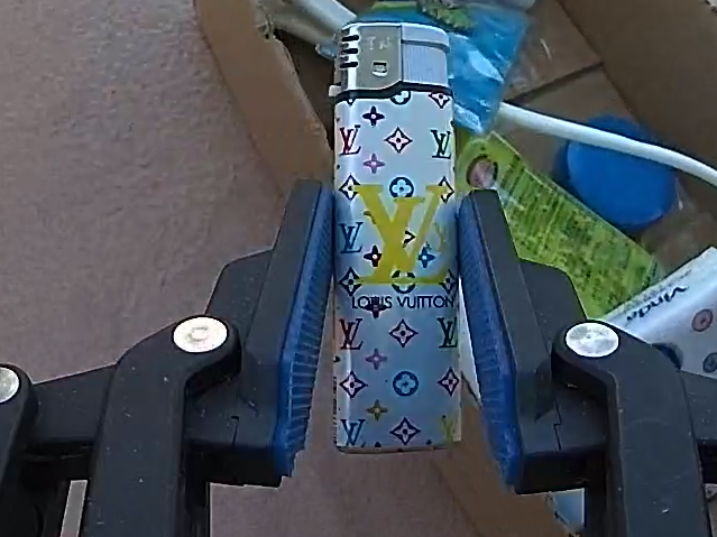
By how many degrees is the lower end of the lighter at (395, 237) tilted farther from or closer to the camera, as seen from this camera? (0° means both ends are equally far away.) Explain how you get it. Ends: lower (401, 451); upper (390, 21)
Axis, upper to lower (right, down, forward): [0.02, 1.00, 0.00]
Result: 3 deg closer
